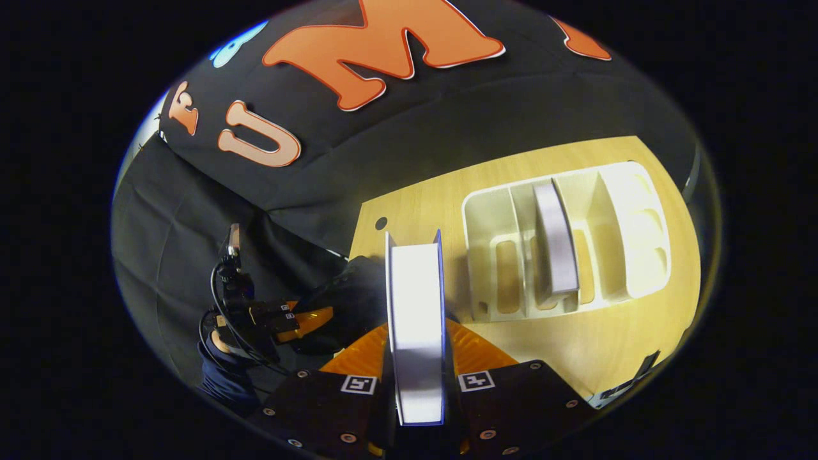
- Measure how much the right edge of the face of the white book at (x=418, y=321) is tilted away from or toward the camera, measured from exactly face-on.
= 0°
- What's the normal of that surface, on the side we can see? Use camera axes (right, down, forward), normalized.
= [-0.04, -0.37, -0.93]
